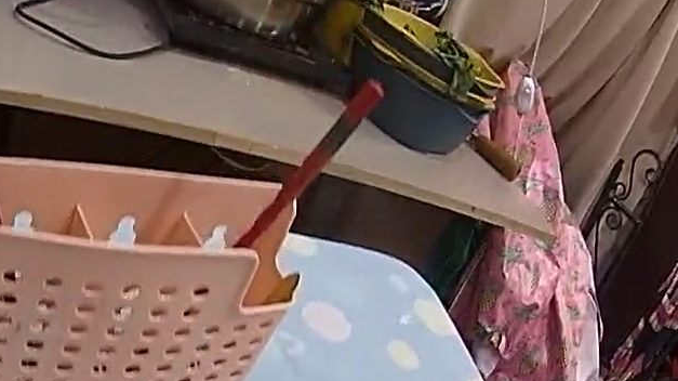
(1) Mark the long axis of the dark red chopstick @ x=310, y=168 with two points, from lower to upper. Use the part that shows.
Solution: x=237, y=251 and x=379, y=83
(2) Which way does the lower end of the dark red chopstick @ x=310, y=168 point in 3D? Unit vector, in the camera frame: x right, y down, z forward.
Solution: x=-0.65, y=0.69, z=0.31
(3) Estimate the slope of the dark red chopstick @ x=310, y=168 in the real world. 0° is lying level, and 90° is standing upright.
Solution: 75°
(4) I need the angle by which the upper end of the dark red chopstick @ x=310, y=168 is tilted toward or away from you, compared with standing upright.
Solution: 4° away
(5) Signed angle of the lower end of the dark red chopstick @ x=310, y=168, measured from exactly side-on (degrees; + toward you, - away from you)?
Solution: -19
